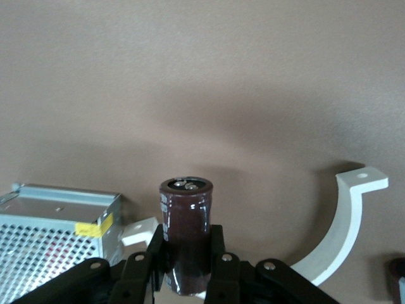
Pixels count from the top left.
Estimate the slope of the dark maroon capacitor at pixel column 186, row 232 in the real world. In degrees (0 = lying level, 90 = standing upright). 8 degrees
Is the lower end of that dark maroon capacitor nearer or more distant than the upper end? more distant
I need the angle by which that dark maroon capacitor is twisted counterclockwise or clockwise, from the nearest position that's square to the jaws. 0 degrees
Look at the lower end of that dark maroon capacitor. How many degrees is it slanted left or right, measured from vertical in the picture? right by 2 degrees
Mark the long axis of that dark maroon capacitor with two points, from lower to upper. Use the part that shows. column 188, row 295 and column 185, row 177
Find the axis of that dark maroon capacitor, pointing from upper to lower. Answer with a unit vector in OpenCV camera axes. (0.02, 0.99, 0.13)
